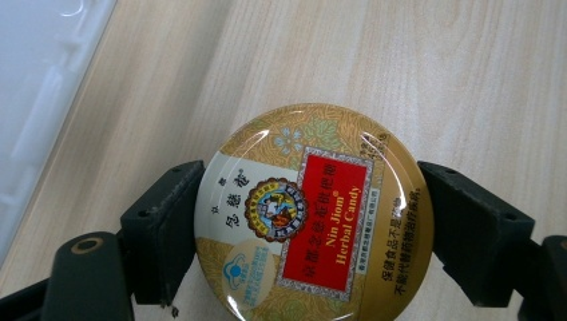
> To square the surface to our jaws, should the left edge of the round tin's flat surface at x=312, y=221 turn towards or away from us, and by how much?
Turn it 2 deg towards us
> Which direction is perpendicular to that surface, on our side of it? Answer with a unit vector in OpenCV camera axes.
[-0.04, -0.10, -0.99]
